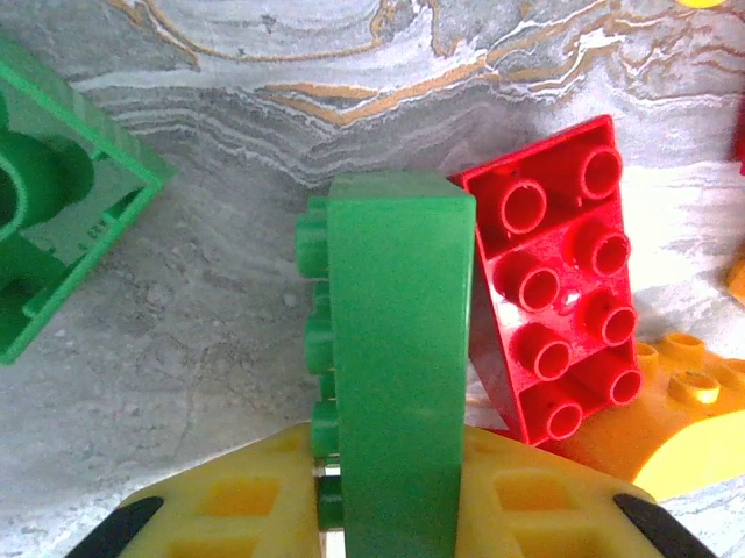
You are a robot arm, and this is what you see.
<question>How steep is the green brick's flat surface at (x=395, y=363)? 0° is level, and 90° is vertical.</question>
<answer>15 degrees</answer>
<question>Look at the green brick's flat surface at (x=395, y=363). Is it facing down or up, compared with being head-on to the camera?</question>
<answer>Down</answer>
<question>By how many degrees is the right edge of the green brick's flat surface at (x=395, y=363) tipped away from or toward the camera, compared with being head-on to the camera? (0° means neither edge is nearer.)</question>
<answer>6 degrees away from the camera</answer>
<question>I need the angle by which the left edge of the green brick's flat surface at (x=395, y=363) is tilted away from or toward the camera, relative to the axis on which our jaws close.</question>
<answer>4 degrees toward the camera</answer>
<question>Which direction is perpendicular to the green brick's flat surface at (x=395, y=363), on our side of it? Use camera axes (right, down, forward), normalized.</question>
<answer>[0.04, 0.32, -0.95]</answer>
